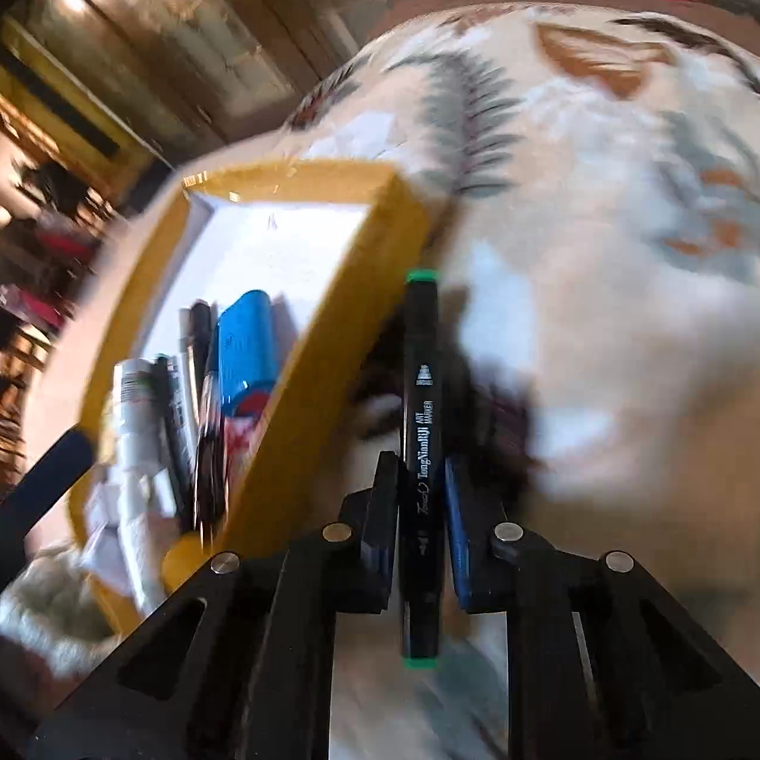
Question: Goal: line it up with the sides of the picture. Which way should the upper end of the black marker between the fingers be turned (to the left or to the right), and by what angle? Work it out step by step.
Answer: Ends: upper column 420, row 269; lower column 423, row 666
Result: 0°

